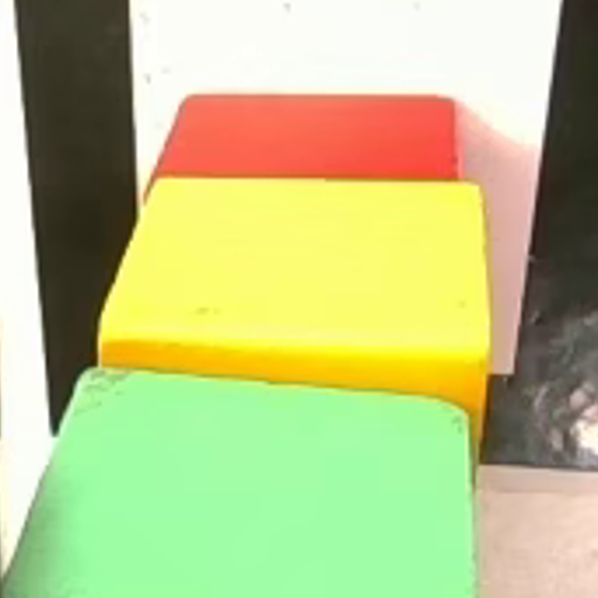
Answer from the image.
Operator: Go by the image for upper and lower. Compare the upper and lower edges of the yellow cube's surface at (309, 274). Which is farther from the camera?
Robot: Upper.
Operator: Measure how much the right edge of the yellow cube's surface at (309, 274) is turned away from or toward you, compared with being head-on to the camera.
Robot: 2 deg away.
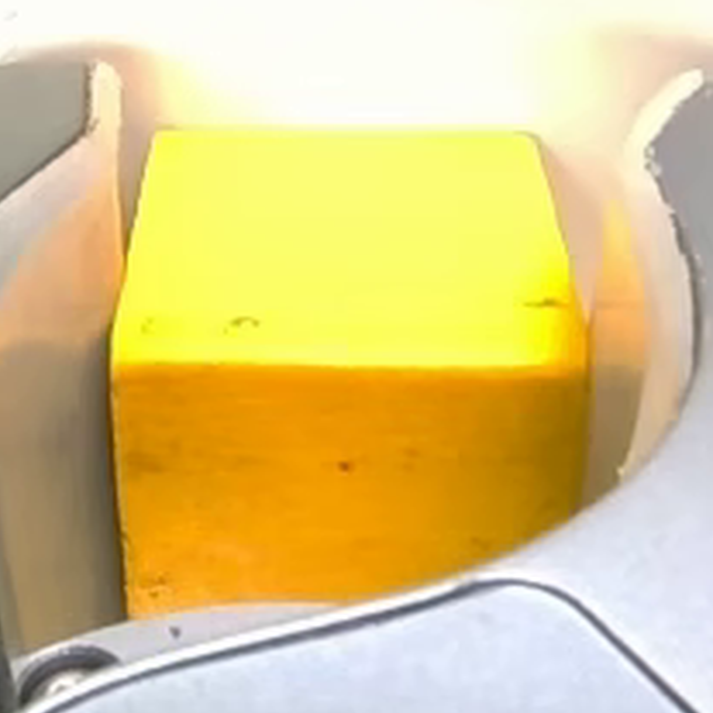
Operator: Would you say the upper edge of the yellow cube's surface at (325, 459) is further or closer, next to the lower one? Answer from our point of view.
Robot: Closer.
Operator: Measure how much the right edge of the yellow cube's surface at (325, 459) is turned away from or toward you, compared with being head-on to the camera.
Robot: 1 deg away.
